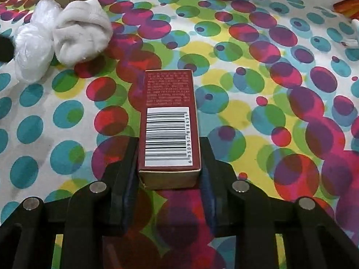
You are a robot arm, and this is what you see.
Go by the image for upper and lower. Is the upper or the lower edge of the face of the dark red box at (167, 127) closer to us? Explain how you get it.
Normal (right, down, forward): (0.02, -0.43, -0.90)
Result: the lower edge
